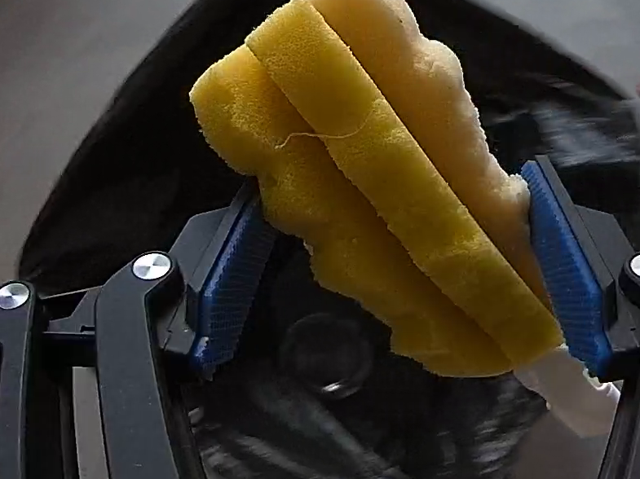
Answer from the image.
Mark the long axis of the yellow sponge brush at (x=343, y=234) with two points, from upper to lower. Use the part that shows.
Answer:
(x=211, y=66) and (x=489, y=388)
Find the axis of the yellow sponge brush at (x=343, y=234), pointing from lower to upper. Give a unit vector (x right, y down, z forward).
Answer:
(-0.63, -0.75, -0.17)
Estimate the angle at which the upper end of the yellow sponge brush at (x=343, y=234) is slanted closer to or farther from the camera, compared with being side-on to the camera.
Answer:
closer to the camera by 13°
